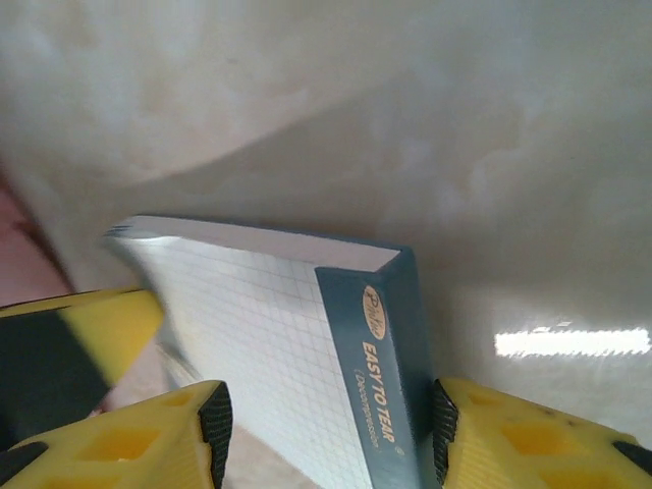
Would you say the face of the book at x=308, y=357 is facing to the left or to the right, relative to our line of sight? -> left
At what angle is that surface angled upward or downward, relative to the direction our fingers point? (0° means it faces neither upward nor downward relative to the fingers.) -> 5 degrees down
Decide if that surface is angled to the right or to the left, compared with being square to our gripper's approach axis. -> left
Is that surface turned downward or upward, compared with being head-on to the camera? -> down
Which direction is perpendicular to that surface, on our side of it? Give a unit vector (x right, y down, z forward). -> x=-0.68, y=0.36, z=-0.63
